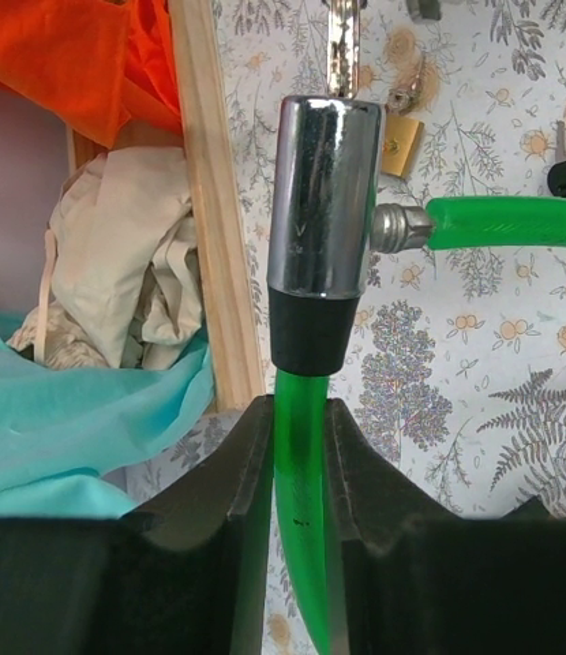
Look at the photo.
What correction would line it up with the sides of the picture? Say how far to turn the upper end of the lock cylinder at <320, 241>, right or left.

Turn it 6° left.

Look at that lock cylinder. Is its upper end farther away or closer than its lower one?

Closer.

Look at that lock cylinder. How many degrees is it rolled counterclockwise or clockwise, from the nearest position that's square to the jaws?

7° clockwise.

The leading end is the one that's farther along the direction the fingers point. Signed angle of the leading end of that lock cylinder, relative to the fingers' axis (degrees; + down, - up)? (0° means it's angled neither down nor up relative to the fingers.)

-60

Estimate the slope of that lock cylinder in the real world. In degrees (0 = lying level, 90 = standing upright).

13°.

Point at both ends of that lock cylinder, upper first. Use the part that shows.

<336, 97> and <306, 375>

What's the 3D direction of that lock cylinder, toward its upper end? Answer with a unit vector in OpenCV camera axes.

(0.09, -0.94, -0.33)

